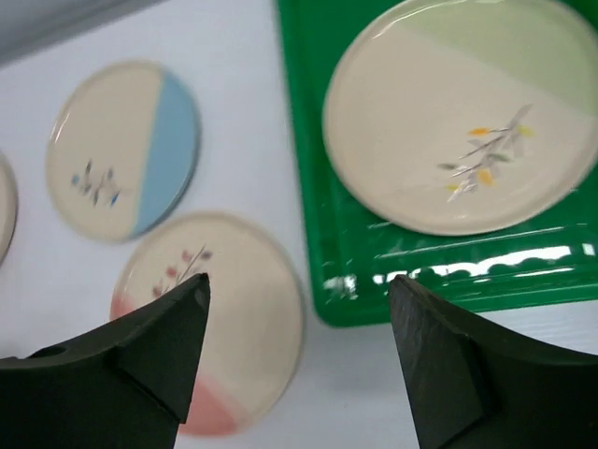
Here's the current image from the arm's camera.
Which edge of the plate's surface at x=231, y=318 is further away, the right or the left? Left.
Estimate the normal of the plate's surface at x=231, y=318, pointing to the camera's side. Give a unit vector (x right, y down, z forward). [-0.31, -0.15, -0.94]
